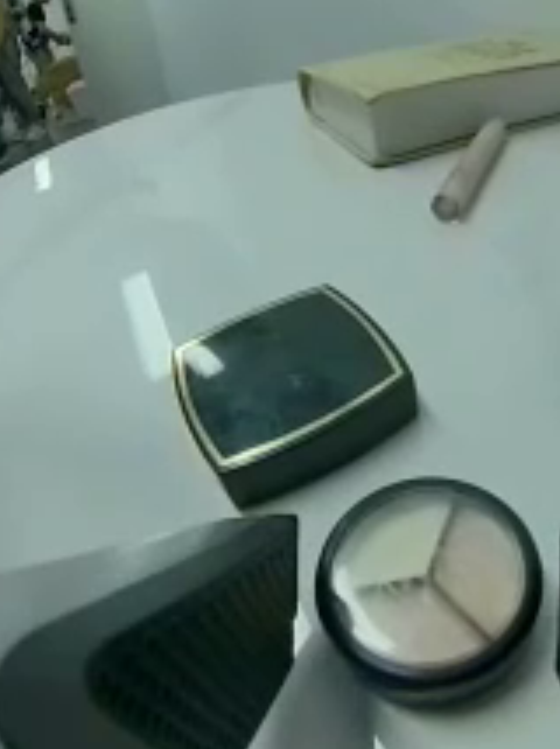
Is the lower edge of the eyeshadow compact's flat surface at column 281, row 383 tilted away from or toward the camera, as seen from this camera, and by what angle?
Toward by 45°.
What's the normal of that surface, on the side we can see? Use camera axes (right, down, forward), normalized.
[-0.26, -0.70, -0.67]
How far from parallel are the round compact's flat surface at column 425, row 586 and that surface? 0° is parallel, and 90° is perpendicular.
1°.
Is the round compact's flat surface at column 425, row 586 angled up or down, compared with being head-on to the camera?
Up.
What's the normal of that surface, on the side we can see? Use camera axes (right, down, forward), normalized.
[-0.27, -0.68, -0.68]
